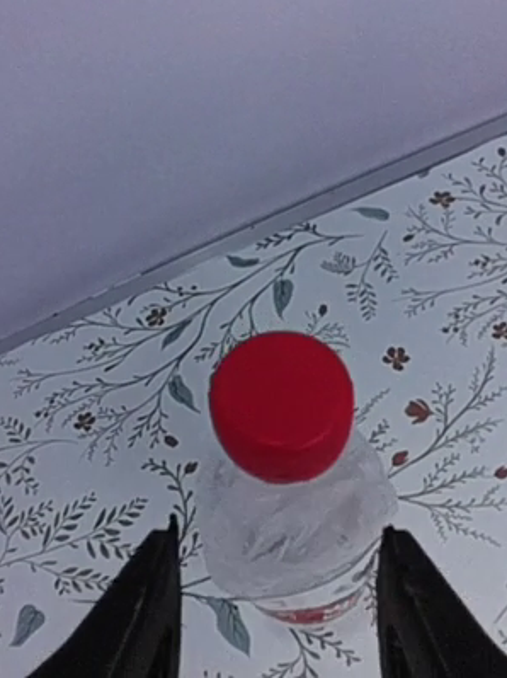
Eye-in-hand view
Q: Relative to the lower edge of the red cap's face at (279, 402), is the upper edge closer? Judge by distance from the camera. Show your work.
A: Normal (right, down, forward): [-0.13, -0.37, -0.92]
Result: No
